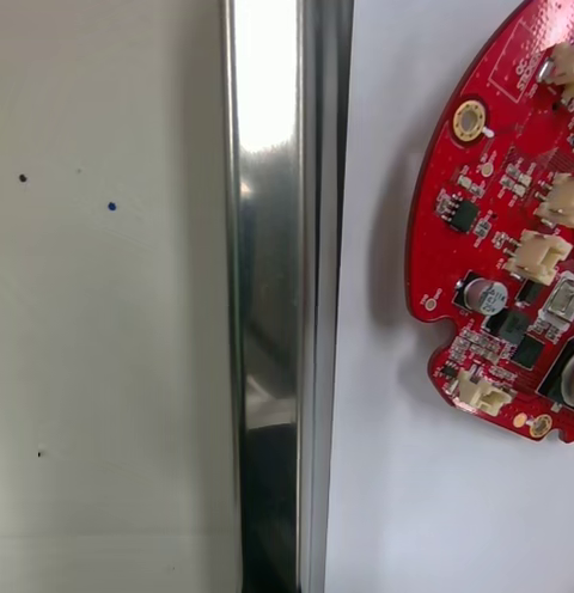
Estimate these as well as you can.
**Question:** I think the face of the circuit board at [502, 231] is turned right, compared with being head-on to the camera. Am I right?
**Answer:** Yes

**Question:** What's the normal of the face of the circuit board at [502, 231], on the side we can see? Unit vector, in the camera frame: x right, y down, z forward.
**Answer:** [0.13, 0.14, -0.98]

